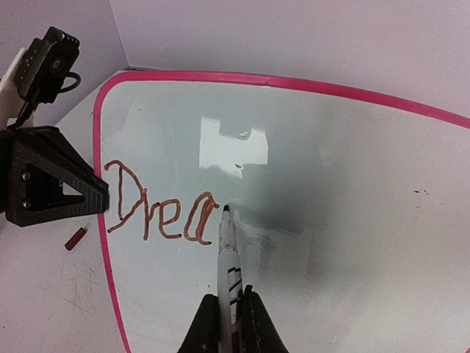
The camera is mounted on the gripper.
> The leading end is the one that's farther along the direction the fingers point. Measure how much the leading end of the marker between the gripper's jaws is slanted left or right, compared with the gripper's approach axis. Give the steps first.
Ends: upper <227, 205>; lower <232, 352>
Axis, lower to upper (right, down, forward): (-0.04, -0.45, 0.89)
Fingers: (-0.02, -0.44, 0.90)
Result: Left by 1°.
